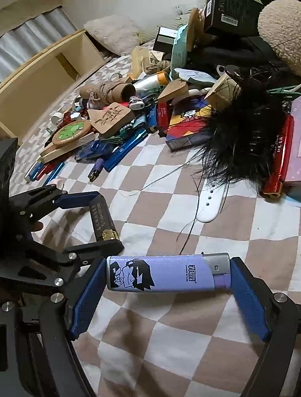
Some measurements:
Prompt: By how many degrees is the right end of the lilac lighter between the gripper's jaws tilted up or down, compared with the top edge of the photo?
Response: 1 deg up.

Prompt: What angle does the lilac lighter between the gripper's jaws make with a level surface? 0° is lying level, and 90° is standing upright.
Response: 21 deg.

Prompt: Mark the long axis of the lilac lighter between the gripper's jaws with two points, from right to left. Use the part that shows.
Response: (231, 271) and (106, 273)

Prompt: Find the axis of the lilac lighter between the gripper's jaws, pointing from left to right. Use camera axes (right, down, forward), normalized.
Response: [0.99, -0.04, -0.12]

